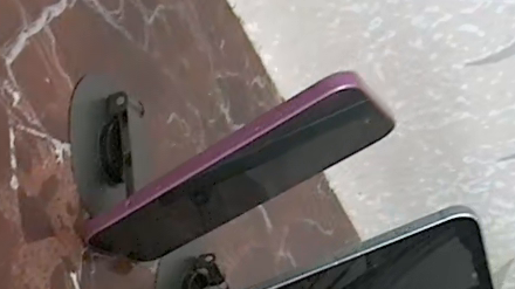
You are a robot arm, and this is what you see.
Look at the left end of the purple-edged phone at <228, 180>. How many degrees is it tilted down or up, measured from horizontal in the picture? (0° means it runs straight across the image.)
Down by 29°
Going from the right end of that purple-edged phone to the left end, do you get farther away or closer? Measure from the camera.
Farther away
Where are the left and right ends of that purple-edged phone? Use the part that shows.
<92, 256> and <381, 95>
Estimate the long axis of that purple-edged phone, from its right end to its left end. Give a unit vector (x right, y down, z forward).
x=-0.86, y=0.45, z=0.23
